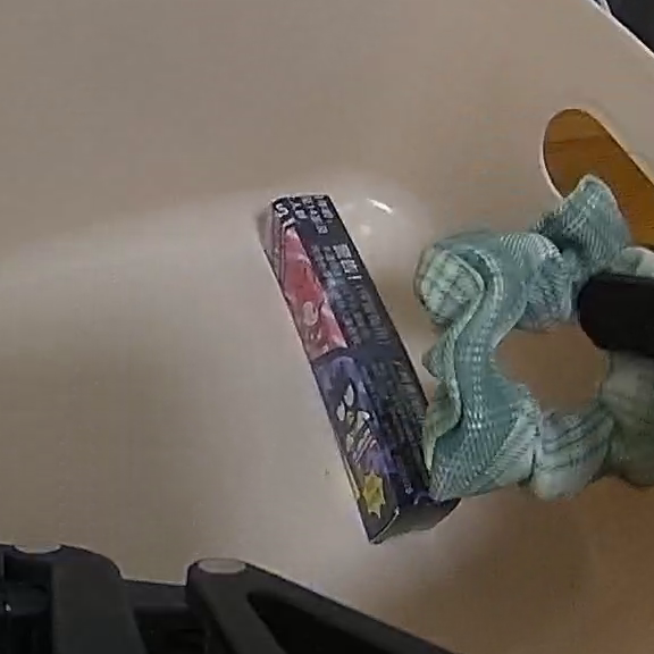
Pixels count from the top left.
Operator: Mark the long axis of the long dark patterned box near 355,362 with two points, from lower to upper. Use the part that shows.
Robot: 408,534 and 289,193
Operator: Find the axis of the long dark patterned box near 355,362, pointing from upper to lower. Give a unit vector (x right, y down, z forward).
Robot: x=0.32, y=0.83, z=-0.45
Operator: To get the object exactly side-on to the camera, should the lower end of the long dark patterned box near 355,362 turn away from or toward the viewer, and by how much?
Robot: Turn it away from the viewer by 25 degrees
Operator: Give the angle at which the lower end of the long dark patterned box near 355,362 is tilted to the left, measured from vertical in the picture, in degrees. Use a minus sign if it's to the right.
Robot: -19
